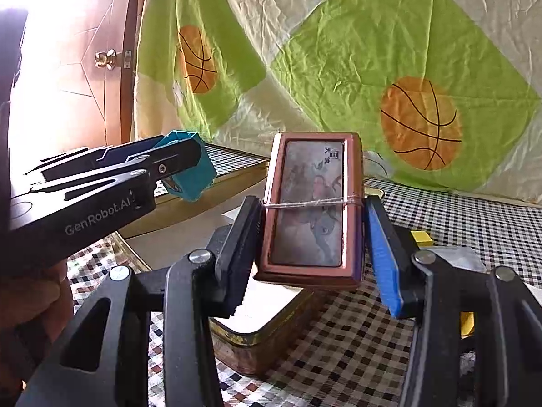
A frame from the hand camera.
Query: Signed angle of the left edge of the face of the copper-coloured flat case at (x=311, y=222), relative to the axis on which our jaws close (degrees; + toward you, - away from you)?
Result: -5
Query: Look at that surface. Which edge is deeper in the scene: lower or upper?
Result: The upper edge.
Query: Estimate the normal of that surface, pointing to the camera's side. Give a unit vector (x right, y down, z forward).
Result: x=-0.19, y=-0.43, z=-0.88
